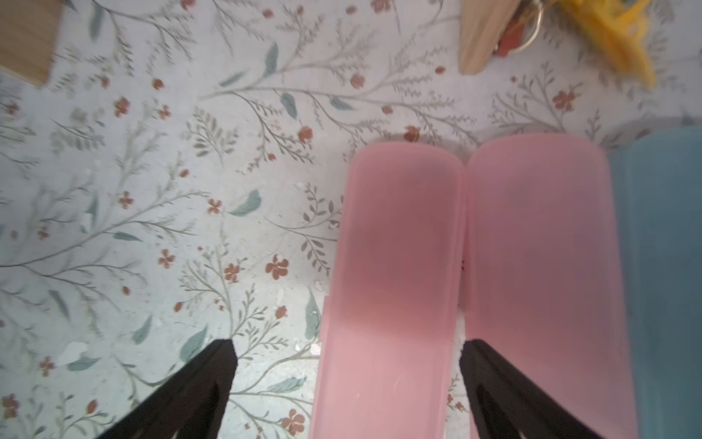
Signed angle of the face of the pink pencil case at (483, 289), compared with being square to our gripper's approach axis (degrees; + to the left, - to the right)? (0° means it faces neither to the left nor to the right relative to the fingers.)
12
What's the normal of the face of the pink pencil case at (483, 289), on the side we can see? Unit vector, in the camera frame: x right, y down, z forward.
x=-0.17, y=-0.11, z=-0.98
